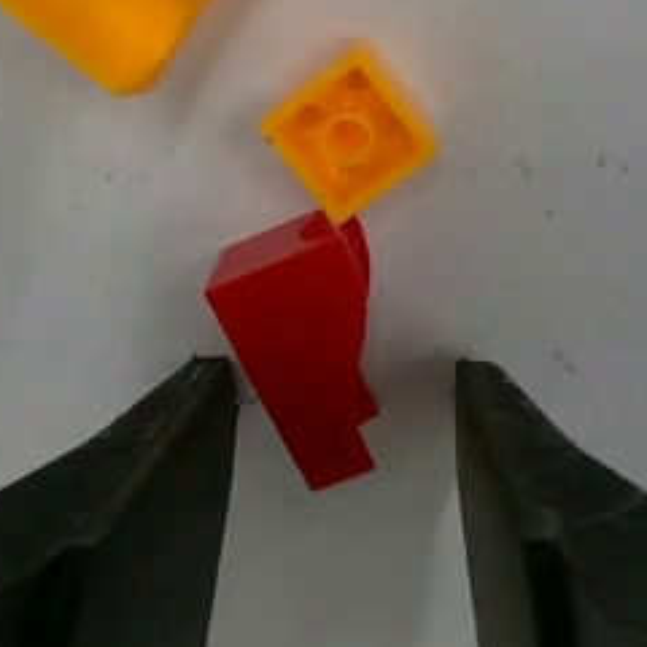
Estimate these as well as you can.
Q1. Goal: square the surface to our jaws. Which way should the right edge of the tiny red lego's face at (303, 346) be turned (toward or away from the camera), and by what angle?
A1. Turn it toward the camera by 3°

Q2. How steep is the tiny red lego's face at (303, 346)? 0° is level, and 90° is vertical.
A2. 5°

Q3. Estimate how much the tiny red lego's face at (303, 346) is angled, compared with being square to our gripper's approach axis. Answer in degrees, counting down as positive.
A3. -27

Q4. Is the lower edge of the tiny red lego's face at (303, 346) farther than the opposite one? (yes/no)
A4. Yes

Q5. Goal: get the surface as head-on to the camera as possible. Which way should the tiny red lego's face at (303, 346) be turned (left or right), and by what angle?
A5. Turn it right by 1°

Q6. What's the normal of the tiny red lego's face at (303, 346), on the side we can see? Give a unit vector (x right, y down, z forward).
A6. x=0.01, y=0.46, z=-0.89

